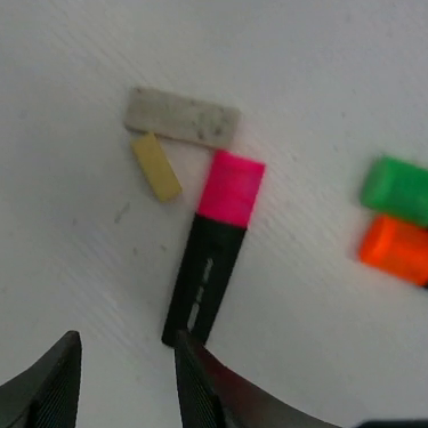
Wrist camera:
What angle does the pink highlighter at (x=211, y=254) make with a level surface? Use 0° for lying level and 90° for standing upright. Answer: 2°
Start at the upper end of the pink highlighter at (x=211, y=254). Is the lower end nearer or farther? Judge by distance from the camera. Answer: farther
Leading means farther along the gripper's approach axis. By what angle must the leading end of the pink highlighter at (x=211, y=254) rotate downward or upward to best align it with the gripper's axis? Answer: turn it 56° down
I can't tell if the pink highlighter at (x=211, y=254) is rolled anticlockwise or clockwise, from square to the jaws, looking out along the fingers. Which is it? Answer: clockwise
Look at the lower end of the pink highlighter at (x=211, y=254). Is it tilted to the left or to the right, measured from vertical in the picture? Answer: left
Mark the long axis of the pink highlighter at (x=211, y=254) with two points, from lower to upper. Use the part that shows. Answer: (x=184, y=350) and (x=239, y=154)
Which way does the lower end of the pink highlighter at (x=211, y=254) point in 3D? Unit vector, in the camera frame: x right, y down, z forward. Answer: x=-0.25, y=0.96, z=0.10
